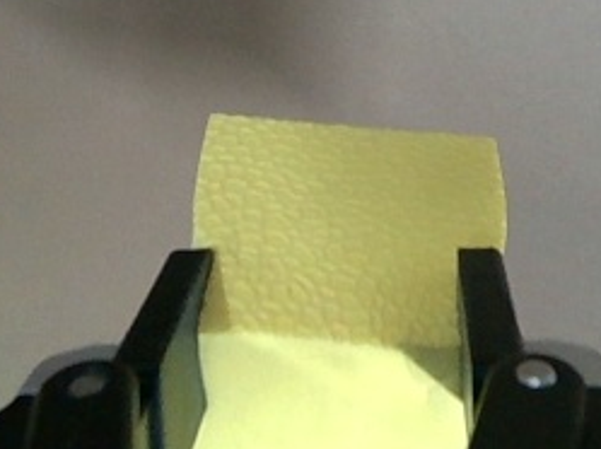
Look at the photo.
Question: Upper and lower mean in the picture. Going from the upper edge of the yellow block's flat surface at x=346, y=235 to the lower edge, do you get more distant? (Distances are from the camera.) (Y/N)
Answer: N

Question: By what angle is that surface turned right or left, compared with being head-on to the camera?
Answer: 5° right.

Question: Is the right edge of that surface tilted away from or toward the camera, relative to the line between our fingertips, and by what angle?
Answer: 6° away from the camera.

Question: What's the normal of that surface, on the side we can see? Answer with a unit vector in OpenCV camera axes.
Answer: [0.04, -0.67, -0.74]

